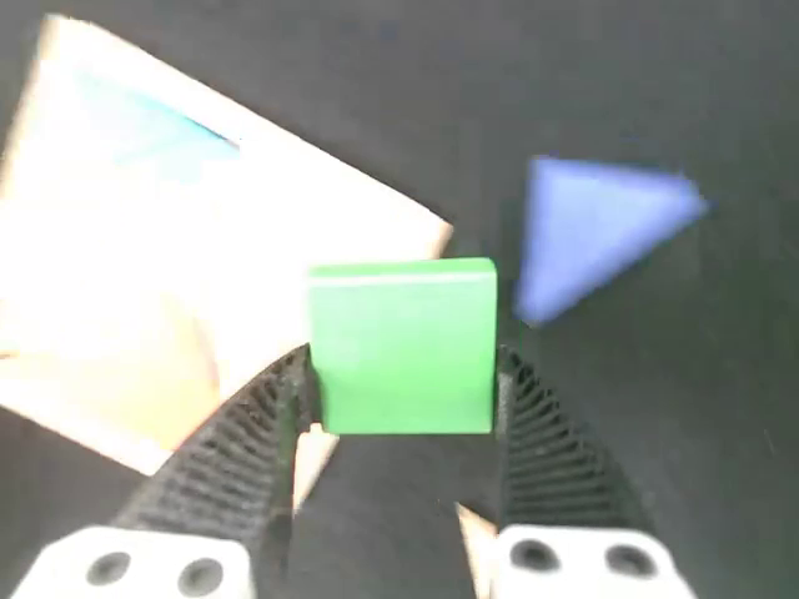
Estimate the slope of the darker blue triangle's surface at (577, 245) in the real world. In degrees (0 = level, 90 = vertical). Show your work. Normal (right, down, forward): [-0.08, 0.06, -0.99]
Up: [0.01, 0.17, -0.98]
Result: 8°.
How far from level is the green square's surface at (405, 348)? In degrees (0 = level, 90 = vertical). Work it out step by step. Normal (right, down, forward): [-0.04, 0.27, -0.96]
Up: [0.01, 0.17, -0.98]
Result: 6°.
